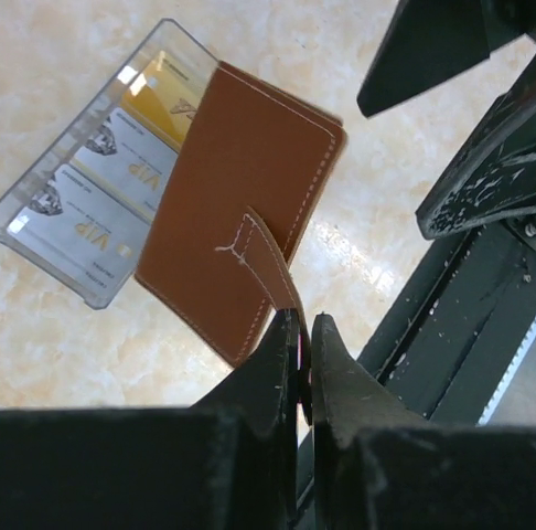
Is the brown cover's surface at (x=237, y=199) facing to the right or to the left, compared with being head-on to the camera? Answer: left
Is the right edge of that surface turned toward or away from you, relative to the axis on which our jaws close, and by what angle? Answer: 32° toward
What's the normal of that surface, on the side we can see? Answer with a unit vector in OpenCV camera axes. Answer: [-0.59, 0.05, -0.81]
